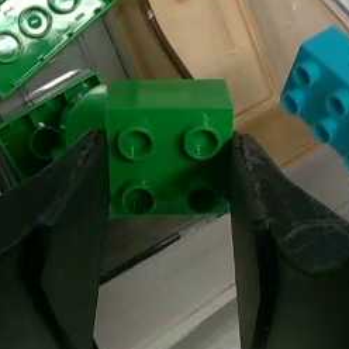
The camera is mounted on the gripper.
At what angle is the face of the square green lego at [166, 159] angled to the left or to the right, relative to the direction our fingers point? Right by 2°.
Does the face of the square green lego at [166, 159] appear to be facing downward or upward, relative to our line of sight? Down.
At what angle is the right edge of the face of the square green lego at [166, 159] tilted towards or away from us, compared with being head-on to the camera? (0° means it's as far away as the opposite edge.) Towards by 2°.
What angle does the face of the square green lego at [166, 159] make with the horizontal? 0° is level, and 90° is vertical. 32°.
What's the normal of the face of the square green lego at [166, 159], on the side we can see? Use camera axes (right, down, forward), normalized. (-0.01, 0.47, -0.88)
